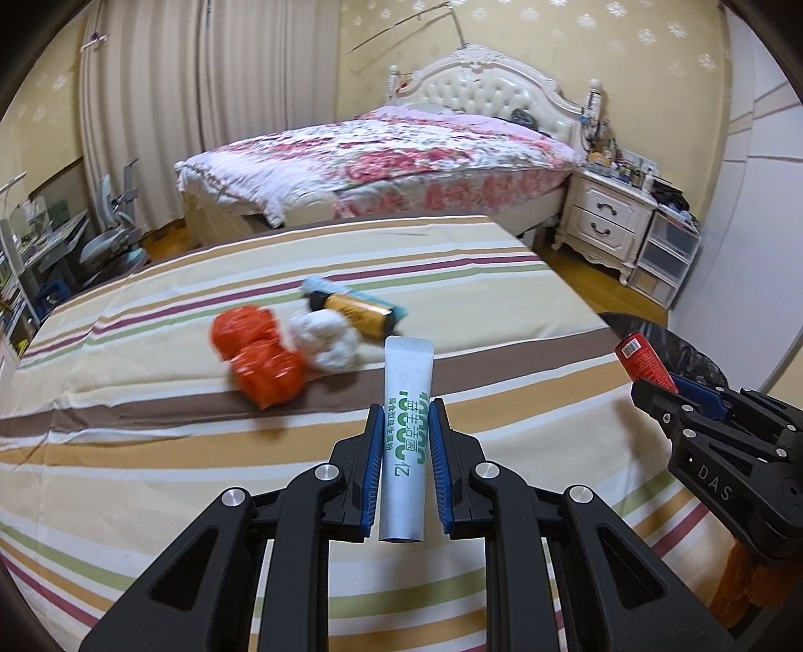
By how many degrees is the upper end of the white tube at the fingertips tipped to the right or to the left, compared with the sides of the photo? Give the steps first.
Ends: upper (409, 336); lower (401, 542)
Result: Right by 2°
